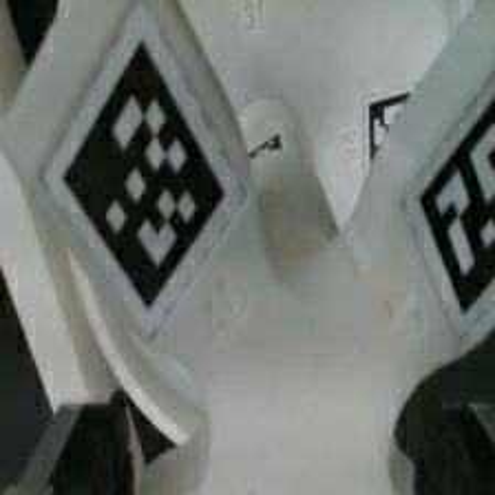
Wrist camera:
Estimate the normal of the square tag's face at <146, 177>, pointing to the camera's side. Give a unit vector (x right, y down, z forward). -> x=0.05, y=0.37, z=-0.93
